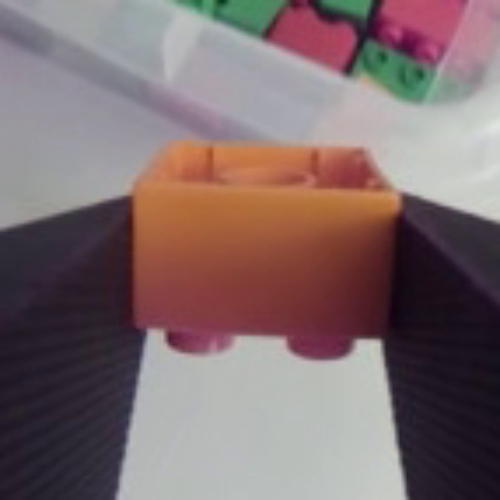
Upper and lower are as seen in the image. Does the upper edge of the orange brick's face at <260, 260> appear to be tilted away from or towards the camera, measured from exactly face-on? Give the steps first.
Normal (right, down, forward): (-0.06, 0.31, -0.95)
Result: Towards.

